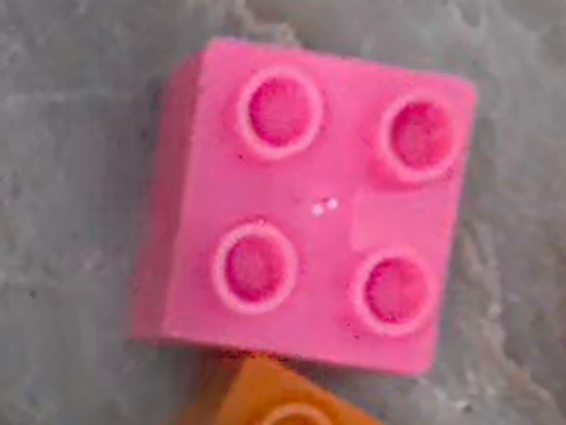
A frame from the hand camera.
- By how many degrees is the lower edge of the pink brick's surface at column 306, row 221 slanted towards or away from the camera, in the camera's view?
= towards the camera by 6°
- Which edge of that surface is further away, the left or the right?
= the right edge
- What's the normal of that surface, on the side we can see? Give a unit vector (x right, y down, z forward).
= (0.31, -0.11, -0.94)
